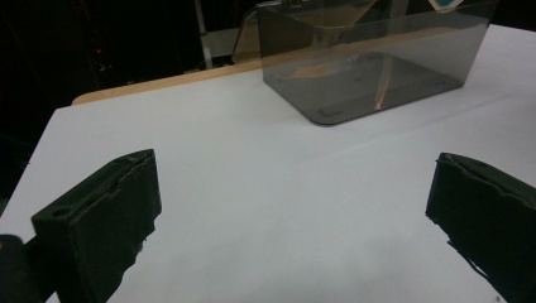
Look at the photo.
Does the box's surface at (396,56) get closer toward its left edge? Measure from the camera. yes
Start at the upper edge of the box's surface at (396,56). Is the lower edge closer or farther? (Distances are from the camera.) farther
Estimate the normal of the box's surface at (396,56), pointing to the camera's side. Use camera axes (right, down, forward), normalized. [0.38, 0.53, -0.76]
